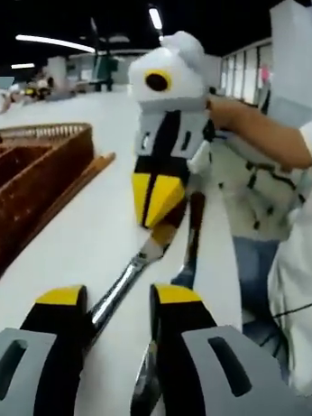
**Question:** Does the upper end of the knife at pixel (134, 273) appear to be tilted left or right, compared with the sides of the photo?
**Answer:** Right

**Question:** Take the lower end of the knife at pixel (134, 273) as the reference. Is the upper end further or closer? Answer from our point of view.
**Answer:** Further

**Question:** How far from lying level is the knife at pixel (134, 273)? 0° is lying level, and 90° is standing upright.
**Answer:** 0 degrees

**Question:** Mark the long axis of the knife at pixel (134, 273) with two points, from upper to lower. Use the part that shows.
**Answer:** (186, 200) and (75, 339)

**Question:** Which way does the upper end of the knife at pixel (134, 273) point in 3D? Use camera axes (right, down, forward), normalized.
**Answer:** [0.44, -0.51, 0.74]

